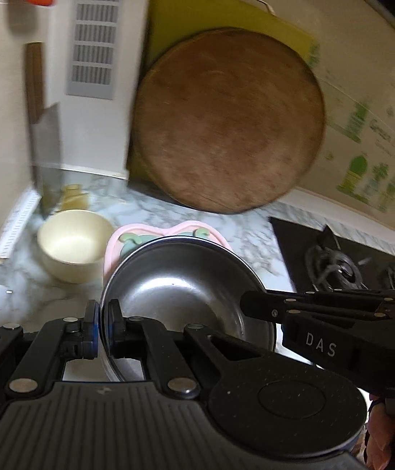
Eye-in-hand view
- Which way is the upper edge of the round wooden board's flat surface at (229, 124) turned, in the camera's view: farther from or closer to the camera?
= closer to the camera
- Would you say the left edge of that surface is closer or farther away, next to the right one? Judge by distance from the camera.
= closer
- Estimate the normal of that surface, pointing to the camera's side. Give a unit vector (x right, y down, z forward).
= (0.14, 0.72, -0.68)
